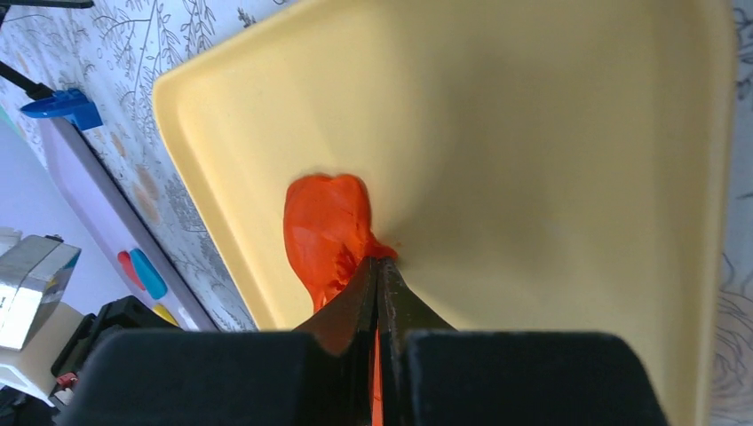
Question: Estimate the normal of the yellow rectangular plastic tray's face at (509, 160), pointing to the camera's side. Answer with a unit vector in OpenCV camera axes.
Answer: [-0.61, 0.45, -0.65]

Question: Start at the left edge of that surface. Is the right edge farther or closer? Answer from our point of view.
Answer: Closer

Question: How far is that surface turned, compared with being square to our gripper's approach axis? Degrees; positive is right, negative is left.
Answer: -38

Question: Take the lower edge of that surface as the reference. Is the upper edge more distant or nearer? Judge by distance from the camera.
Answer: Nearer

